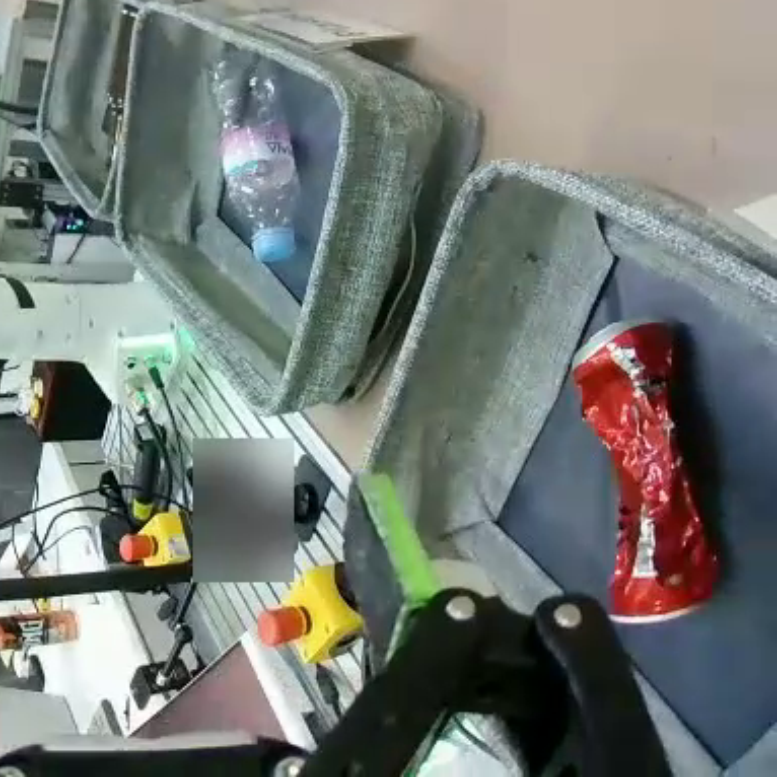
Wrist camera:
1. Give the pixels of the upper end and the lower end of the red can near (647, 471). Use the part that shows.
(607, 328) and (674, 616)
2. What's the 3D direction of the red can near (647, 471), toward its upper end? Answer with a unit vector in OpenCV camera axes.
x=-0.23, y=-0.95, z=0.21
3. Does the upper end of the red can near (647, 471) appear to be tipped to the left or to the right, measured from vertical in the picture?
left
